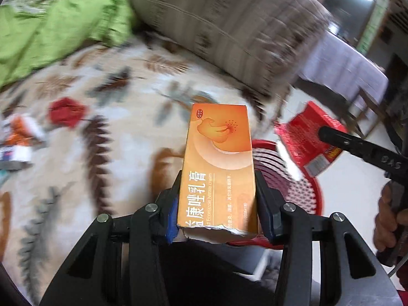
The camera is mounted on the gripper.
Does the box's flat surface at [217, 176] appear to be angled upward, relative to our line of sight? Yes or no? yes
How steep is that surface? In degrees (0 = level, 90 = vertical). 11°
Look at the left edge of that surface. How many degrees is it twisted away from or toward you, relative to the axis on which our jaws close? toward by 5°
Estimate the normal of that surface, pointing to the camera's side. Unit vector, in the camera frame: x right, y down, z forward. (0.02, -0.52, -0.85)
